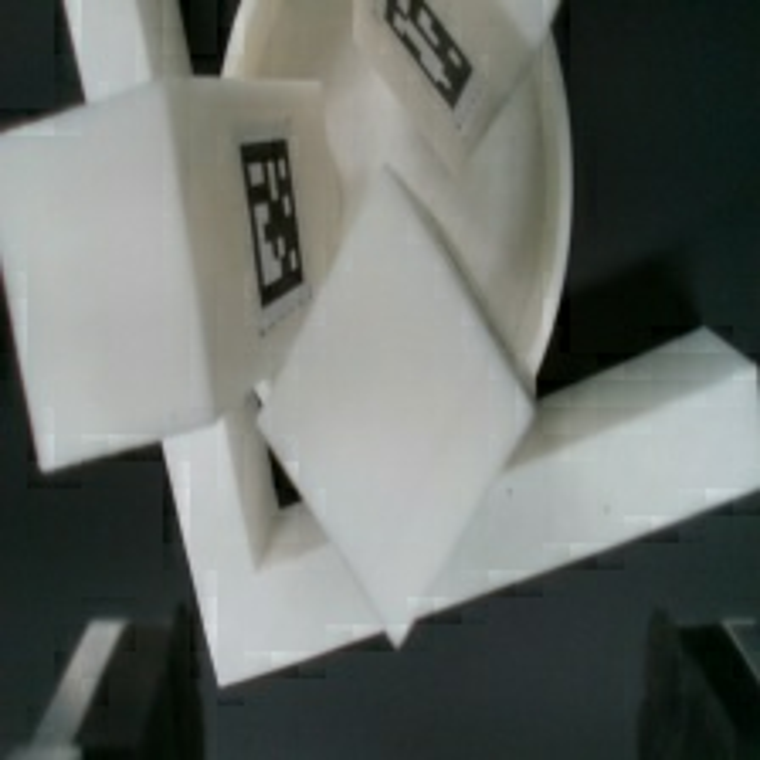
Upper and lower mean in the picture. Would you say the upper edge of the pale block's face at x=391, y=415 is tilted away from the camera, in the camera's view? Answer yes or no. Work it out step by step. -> Normal (right, down, forward): (-0.10, 0.23, -0.97)
Result: no
